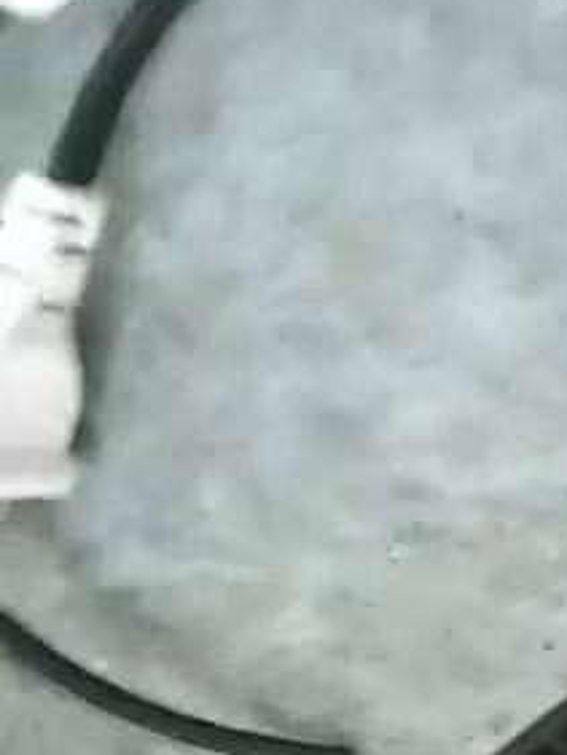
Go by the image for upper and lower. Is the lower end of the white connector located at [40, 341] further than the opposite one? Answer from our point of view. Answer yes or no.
Yes.
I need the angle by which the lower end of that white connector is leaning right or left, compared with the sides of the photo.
3 degrees left.
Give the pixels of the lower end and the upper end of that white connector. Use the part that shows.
[31, 504] and [49, 177]
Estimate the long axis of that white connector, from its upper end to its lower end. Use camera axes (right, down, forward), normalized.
x=-0.10, y=0.96, z=0.25
